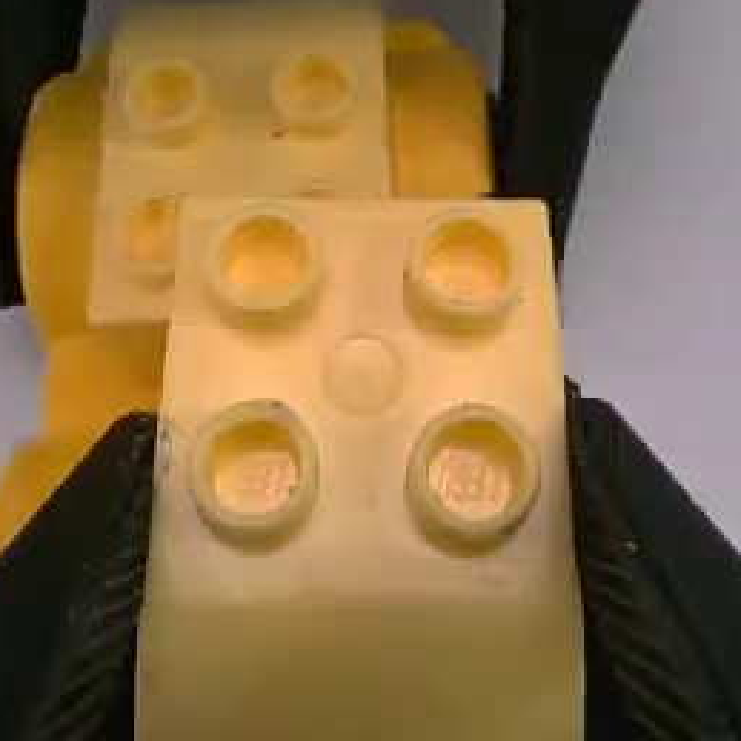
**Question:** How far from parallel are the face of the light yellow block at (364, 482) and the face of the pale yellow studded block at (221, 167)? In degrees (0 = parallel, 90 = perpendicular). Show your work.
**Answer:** Normal (right, down, forward): (-0.03, -0.26, -0.97)
Other normal: (-0.12, -0.20, -0.97)
Result: 6°

